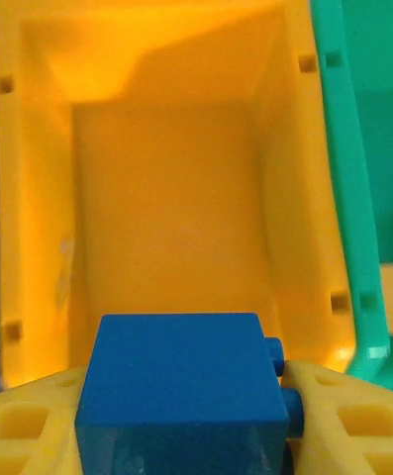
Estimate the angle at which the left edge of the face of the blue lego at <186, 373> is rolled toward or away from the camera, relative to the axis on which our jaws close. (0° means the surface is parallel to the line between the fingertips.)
2° toward the camera
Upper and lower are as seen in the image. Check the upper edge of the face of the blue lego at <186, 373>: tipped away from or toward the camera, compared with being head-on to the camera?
Away from the camera
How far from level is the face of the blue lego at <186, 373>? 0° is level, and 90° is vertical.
62°
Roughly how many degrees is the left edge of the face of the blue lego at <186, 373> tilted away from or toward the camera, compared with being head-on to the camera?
1° toward the camera
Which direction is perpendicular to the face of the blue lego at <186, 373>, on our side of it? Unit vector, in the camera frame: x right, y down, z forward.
x=0.02, y=-0.92, z=-0.38
